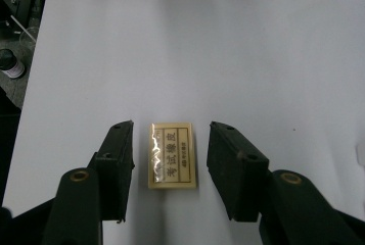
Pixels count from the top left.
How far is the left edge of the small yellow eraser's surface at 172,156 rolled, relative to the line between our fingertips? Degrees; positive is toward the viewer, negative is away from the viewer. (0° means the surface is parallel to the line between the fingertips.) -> -7
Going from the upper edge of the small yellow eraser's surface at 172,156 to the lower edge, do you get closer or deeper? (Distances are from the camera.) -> Closer.
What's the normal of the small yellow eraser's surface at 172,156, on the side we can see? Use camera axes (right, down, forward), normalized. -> (0.02, -0.33, -0.94)
